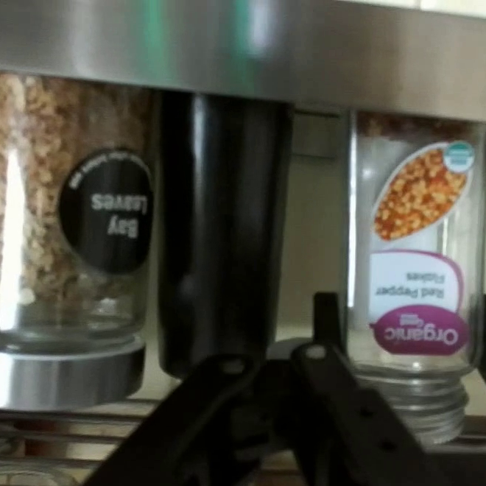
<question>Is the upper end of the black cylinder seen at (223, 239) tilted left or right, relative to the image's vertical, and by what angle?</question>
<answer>Right by 6°.</answer>
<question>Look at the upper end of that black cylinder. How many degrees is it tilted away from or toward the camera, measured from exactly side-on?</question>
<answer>Toward by 7°.</answer>
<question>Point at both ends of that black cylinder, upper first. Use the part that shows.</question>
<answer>(239, 96) and (208, 379)</answer>
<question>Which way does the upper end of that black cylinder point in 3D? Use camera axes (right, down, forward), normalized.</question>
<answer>[0.11, -0.99, -0.11]</answer>
